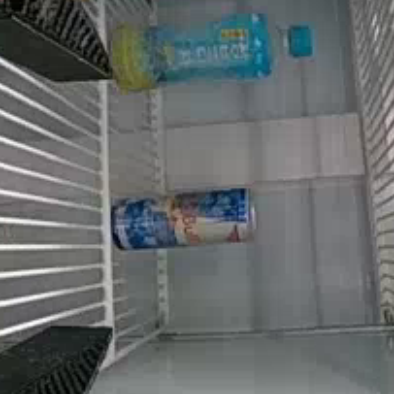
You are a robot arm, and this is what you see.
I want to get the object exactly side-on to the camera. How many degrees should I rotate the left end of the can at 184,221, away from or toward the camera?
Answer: Turn it 15° toward the camera.
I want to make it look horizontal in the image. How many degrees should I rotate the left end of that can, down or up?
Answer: Turn it 5° up.
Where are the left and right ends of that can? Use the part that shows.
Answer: 111,227 and 253,215
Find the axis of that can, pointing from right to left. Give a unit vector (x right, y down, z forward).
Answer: (-0.97, 0.09, 0.22)
